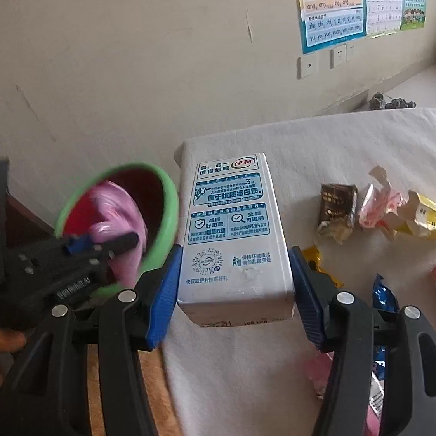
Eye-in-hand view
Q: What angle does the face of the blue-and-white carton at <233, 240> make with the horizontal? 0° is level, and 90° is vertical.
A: 13 deg
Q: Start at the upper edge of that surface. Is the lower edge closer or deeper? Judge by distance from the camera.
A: Closer
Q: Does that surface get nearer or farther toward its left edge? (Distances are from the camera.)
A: Farther
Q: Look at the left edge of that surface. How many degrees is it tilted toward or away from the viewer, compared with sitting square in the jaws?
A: Away by 10 deg
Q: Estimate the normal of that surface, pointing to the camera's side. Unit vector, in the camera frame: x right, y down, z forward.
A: (-0.21, -0.66, -0.72)
